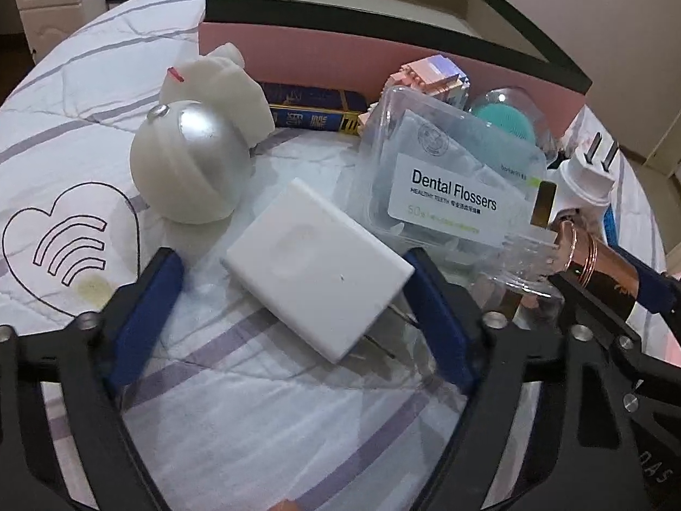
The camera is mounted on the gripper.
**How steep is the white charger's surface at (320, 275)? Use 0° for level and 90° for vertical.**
29°

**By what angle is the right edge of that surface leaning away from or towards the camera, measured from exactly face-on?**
5° towards

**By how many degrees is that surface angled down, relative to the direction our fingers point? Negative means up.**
-34

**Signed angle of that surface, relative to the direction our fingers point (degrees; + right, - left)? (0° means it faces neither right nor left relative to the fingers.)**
-13

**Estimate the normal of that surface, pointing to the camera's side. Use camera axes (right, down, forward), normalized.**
[-0.02, -0.05, -1.00]

